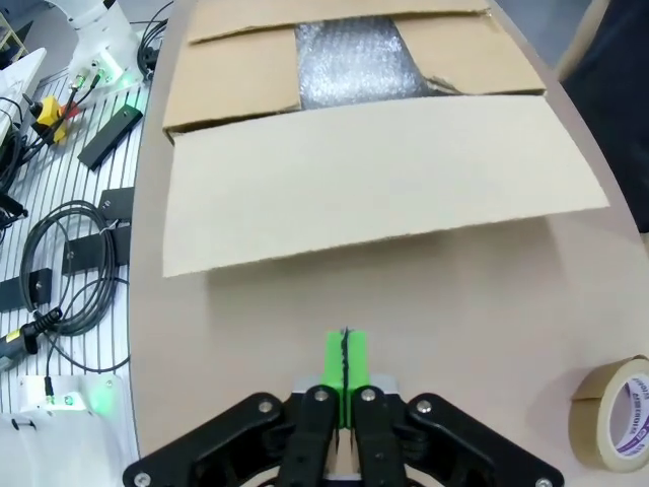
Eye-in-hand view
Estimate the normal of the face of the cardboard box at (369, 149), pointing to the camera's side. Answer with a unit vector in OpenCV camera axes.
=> [-0.07, -0.44, -0.90]
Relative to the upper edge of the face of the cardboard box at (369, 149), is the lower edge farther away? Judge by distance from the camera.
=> No.
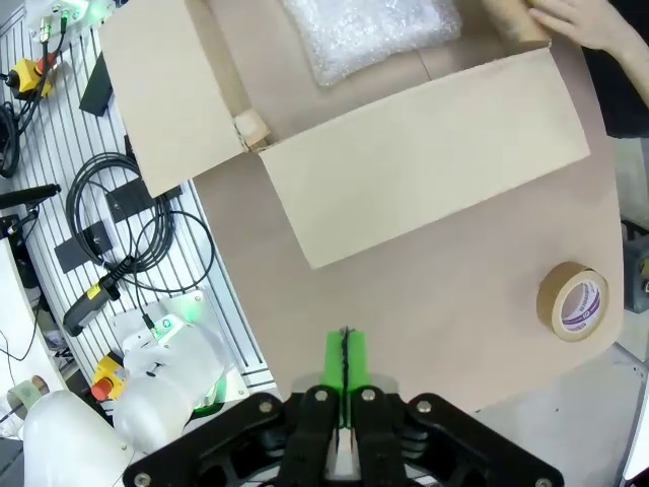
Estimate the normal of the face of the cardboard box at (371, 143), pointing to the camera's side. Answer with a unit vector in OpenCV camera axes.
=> [-0.04, 0.19, -0.98]
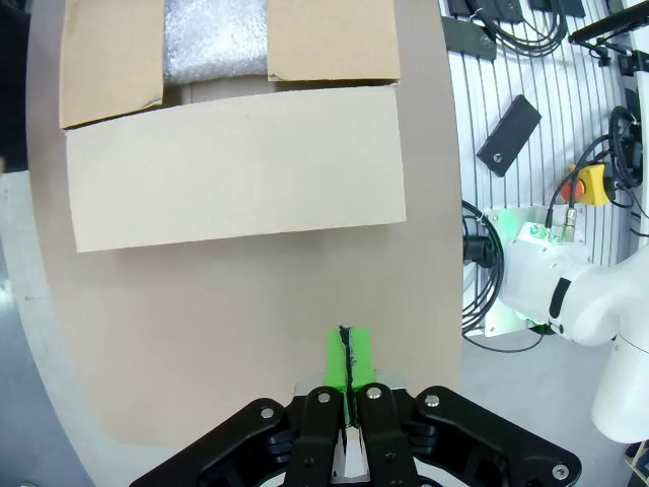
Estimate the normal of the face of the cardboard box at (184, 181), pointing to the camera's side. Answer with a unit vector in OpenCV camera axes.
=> [0.06, 0.12, -0.99]
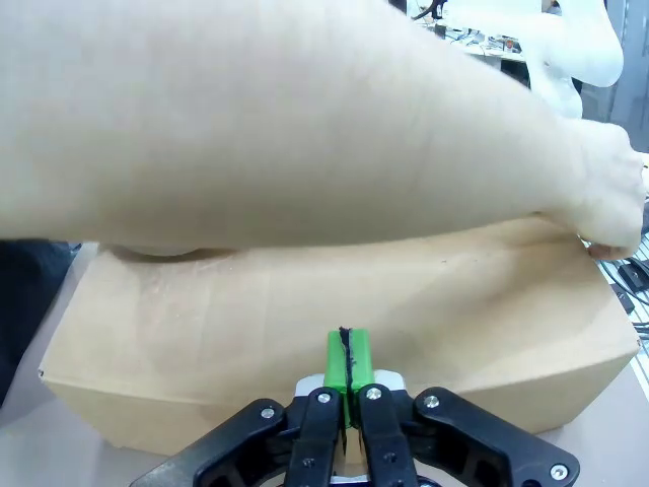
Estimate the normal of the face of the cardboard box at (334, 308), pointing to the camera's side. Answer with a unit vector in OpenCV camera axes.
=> [-0.05, -0.74, -0.67]
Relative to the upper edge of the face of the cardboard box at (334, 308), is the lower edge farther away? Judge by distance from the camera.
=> No.
